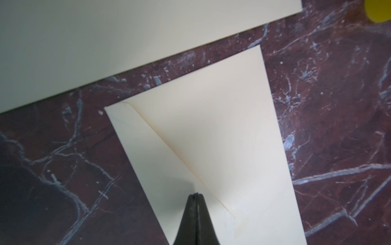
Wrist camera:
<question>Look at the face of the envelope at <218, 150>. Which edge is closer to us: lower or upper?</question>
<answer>the upper edge</answer>
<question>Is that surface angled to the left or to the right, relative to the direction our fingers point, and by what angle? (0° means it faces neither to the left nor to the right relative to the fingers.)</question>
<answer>to the right by 3 deg</answer>
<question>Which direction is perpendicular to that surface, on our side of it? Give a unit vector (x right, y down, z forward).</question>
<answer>x=0.06, y=0.18, z=-0.98</answer>
